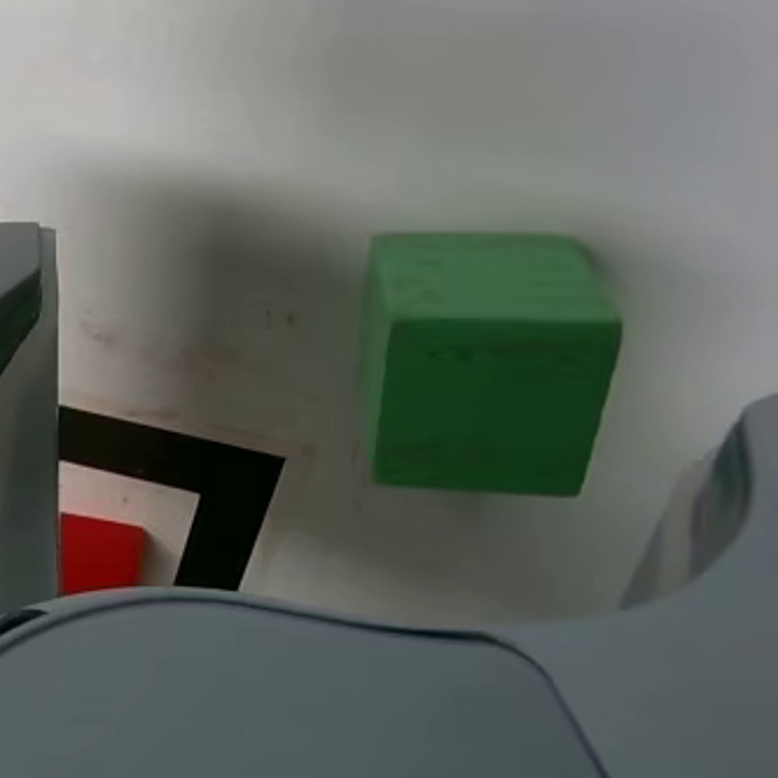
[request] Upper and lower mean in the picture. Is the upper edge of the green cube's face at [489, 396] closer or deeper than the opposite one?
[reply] closer
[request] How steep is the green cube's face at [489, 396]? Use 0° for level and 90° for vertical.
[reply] 4°
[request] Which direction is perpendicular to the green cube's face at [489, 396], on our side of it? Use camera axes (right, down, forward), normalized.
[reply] [0.06, 0.50, -0.86]
